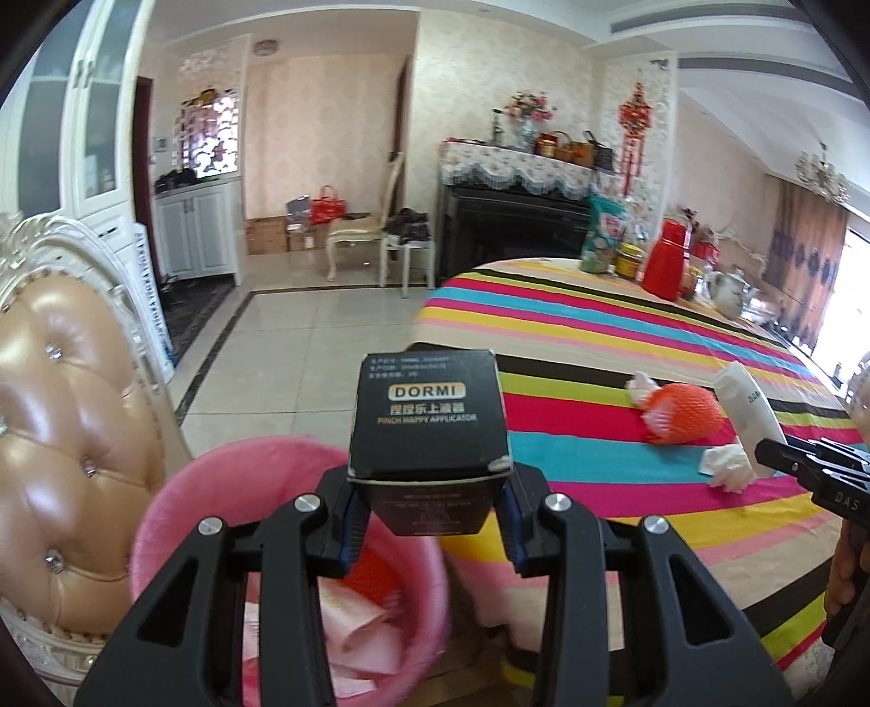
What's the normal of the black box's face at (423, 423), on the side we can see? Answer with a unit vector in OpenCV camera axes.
x=-0.03, y=-0.61, z=-0.79

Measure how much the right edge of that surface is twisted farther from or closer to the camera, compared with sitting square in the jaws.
3 degrees closer

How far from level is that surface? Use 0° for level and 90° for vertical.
21 degrees

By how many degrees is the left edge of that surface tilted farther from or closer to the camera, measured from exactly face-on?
4 degrees farther

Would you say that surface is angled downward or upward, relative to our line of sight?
Up

